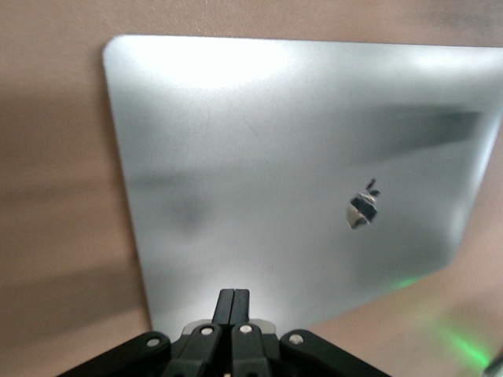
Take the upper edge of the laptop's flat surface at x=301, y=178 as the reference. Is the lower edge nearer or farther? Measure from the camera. farther
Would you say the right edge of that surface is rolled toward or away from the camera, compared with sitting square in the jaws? away
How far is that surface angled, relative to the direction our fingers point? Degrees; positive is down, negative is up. 19
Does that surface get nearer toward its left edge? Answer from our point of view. yes
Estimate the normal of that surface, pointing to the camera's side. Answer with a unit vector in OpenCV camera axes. [0.44, 0.35, -0.83]
